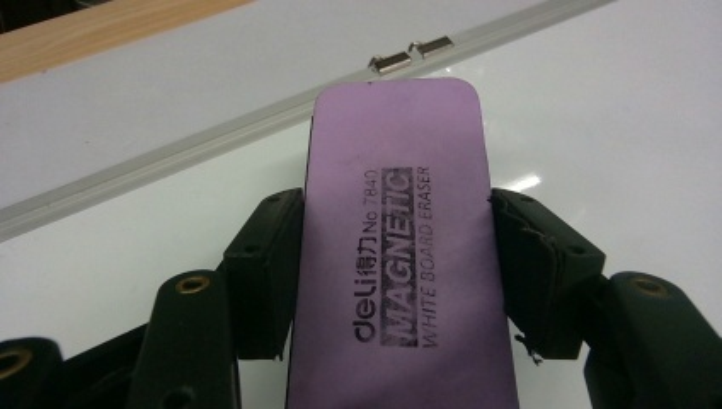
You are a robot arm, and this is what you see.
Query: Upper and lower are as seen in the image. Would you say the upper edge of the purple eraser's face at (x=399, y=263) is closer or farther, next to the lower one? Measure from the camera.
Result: farther
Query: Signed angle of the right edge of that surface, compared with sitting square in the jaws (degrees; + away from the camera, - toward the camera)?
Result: -3
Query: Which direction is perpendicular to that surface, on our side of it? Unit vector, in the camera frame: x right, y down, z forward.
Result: (-0.05, -0.41, -0.91)
